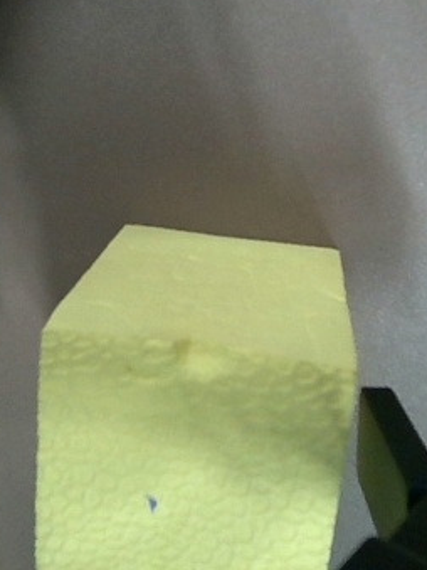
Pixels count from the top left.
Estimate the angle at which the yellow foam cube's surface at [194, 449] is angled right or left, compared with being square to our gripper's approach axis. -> left by 7°
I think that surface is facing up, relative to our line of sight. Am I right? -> no
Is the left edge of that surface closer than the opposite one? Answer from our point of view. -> no
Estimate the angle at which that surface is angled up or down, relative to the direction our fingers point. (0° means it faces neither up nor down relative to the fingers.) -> down by 6°
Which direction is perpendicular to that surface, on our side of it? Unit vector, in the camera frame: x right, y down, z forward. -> x=-0.11, y=0.35, z=-0.93
